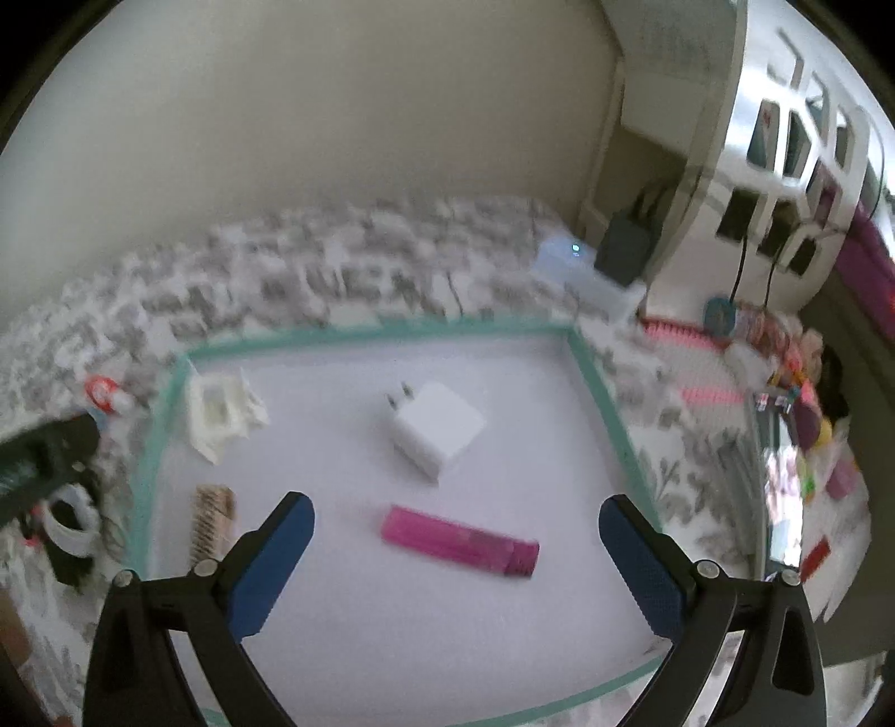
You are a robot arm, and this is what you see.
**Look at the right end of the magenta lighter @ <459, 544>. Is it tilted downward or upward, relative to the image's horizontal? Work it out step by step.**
Ends: right <535, 564>; left <384, 519>
Result: Downward

